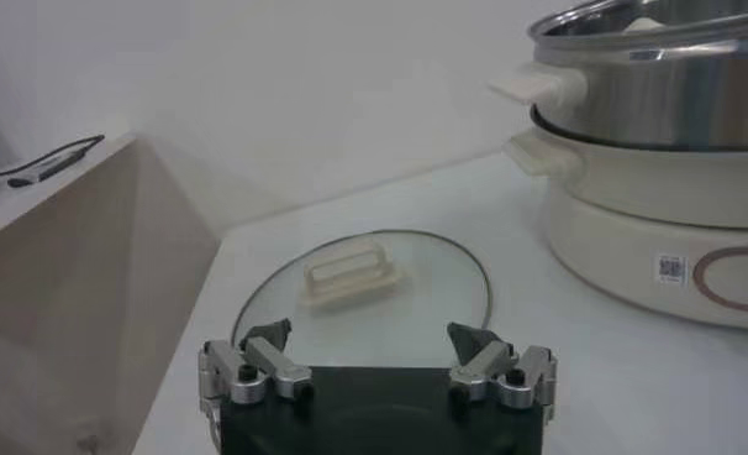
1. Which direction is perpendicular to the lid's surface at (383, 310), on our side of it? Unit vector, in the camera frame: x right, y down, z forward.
(-0.23, -0.83, -0.50)
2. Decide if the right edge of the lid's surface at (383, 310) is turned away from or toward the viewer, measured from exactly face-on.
Toward
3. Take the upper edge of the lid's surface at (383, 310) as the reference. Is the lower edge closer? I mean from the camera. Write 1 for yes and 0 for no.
1
